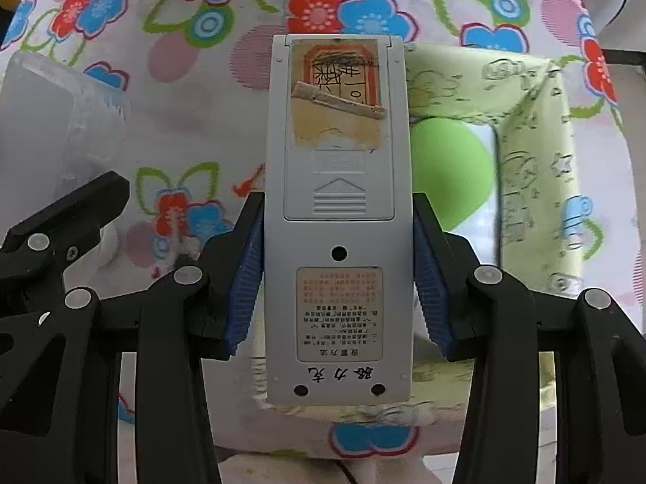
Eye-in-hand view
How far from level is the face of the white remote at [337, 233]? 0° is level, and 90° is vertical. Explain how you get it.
Normal (right, down, forward): x=-0.02, y=0.03, z=-1.00
Up: x=-0.08, y=-0.05, z=-1.00
Result: 6 degrees.
